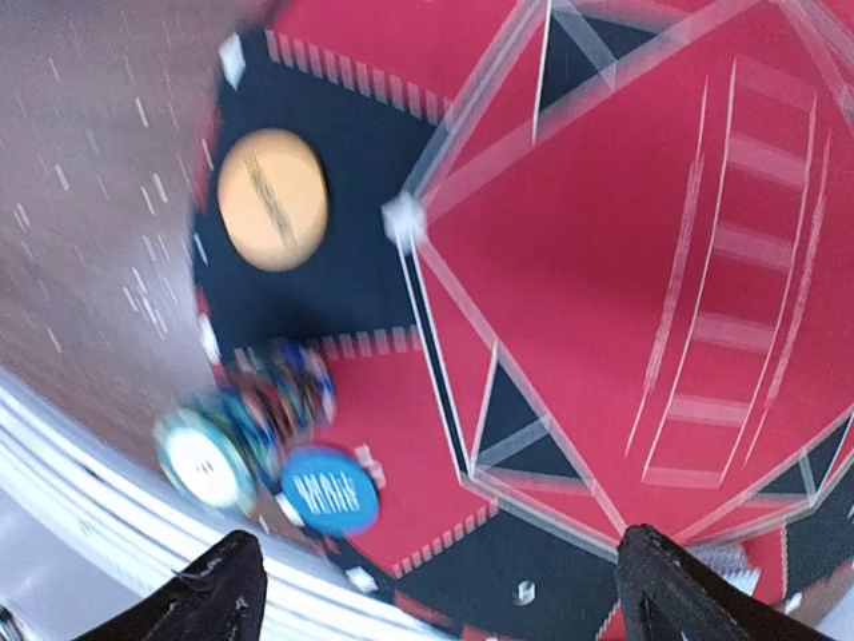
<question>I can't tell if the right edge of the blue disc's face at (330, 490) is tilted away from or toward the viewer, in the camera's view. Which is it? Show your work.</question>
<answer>Normal (right, down, forward): x=-0.14, y=0.23, z=-0.96
Result: toward</answer>
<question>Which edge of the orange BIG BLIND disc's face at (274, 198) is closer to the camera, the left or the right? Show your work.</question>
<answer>Normal (right, down, forward): x=-0.13, y=0.23, z=-0.96
Result: right</answer>
